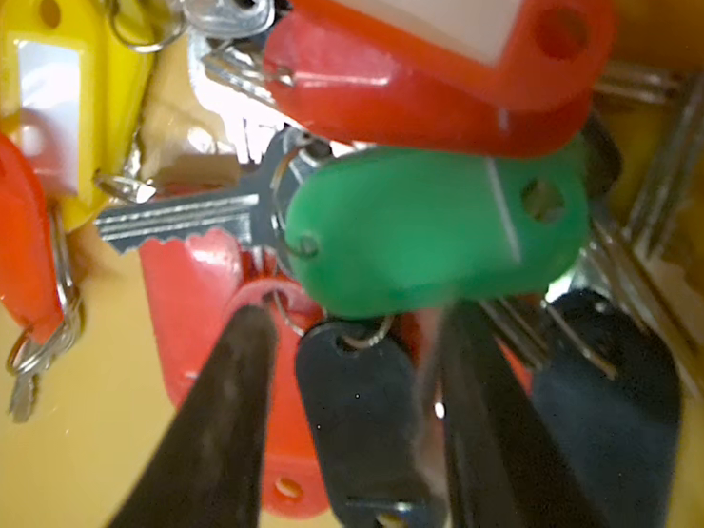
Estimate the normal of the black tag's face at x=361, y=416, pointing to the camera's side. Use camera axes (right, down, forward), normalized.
[-0.21, 0.58, -0.79]

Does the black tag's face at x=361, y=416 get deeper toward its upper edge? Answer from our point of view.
No

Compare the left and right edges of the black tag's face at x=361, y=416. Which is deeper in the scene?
Left

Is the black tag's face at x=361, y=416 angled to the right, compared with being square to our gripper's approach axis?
No

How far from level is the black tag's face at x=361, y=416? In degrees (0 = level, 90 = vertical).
7 degrees

